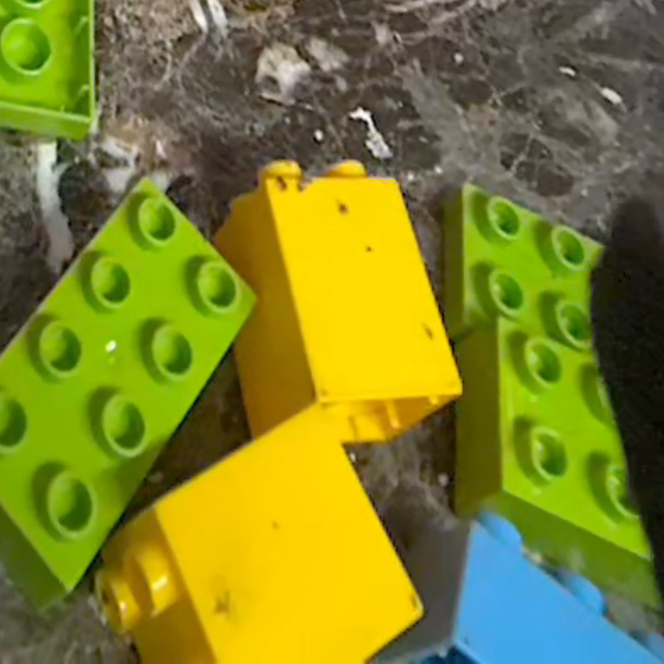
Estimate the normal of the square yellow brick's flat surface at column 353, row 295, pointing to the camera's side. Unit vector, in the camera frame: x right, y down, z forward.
x=0.45, y=-0.32, z=-0.84
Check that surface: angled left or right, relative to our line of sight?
right
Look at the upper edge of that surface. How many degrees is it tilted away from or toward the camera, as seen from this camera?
away by 23°
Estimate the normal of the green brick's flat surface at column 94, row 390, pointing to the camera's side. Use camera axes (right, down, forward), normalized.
x=0.42, y=-0.33, z=-0.84
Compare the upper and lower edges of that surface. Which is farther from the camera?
upper
